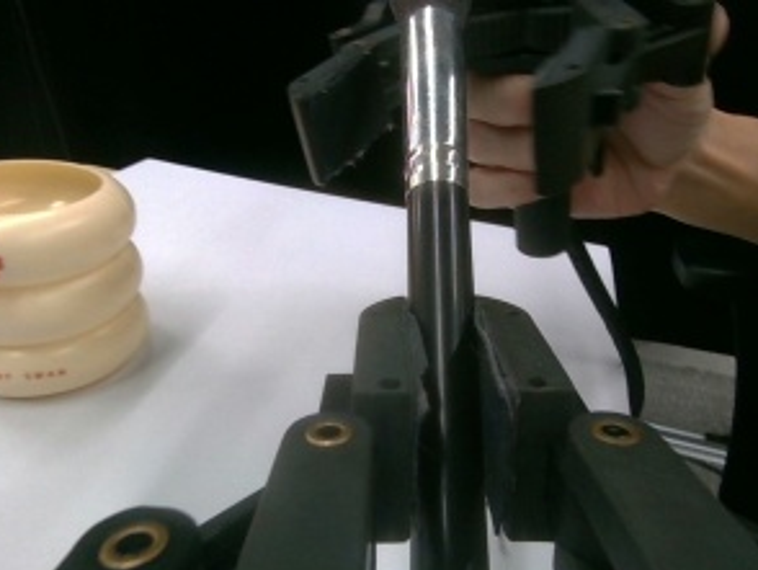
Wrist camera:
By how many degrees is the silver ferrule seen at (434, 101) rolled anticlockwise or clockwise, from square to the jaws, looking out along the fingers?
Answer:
clockwise by 2 deg
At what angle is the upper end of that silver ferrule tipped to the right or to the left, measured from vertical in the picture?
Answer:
0 deg
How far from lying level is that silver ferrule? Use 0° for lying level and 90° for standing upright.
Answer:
41 deg
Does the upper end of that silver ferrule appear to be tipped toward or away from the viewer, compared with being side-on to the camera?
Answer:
away from the viewer
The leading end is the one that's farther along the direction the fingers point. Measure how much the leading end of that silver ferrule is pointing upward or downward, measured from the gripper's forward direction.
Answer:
upward by 55 deg
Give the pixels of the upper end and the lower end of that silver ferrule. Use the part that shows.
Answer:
(433, 5) and (434, 188)
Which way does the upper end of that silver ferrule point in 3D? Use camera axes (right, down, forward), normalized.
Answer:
[0.03, -0.94, 0.34]
